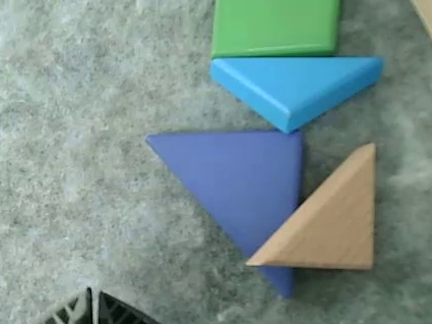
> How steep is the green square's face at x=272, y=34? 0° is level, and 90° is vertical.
3 deg
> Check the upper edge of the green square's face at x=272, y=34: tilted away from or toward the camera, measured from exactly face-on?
away
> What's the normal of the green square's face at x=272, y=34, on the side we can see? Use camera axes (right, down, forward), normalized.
(-0.09, -0.19, -0.98)
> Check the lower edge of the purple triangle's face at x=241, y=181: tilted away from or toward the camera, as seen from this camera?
toward
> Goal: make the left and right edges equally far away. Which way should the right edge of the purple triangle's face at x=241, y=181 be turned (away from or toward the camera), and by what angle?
turn it 3 deg away from the camera
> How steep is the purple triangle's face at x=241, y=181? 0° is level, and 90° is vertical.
3 deg
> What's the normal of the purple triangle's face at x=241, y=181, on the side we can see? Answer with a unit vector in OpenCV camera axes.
(-0.11, -0.24, -0.97)
